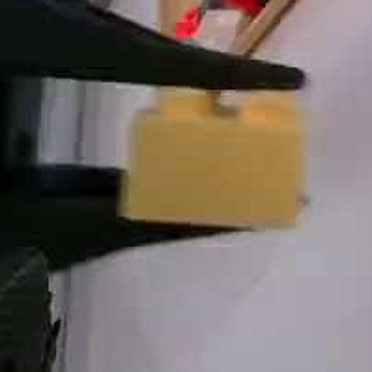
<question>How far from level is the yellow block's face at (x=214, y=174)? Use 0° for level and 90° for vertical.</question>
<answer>66°.</answer>
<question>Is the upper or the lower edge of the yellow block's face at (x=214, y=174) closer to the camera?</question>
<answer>Upper.</answer>
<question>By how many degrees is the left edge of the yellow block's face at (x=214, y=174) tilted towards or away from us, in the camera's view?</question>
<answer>1° away.</answer>
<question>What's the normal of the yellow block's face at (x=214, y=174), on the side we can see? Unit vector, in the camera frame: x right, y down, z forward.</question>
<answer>(-0.05, 0.20, -0.98)</answer>
